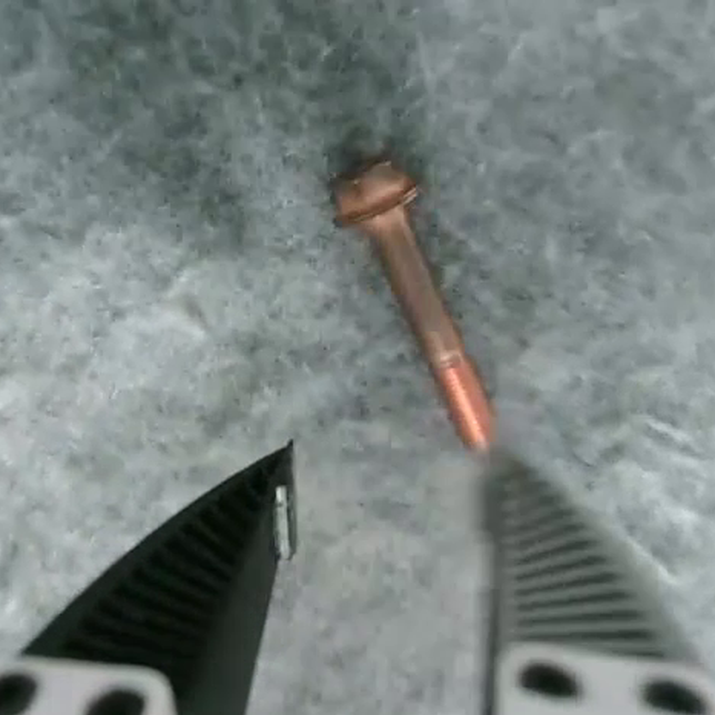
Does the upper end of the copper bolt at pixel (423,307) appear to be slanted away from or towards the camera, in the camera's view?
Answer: towards
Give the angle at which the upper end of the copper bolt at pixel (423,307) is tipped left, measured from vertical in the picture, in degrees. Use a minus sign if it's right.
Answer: 25
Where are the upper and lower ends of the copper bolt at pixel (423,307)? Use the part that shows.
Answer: (359,166) and (488,447)
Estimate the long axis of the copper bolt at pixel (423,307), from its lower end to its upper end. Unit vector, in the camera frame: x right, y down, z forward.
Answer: x=-0.43, y=-0.84, z=-0.34
